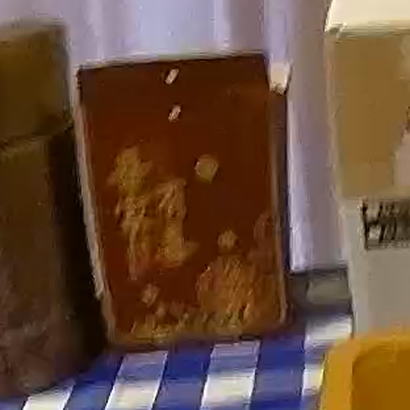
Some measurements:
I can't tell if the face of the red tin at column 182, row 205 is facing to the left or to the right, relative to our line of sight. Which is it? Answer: left
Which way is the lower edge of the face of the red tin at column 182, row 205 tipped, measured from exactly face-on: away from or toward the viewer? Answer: away
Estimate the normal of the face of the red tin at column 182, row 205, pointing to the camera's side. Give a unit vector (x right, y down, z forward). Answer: [-0.12, 0.32, -0.94]
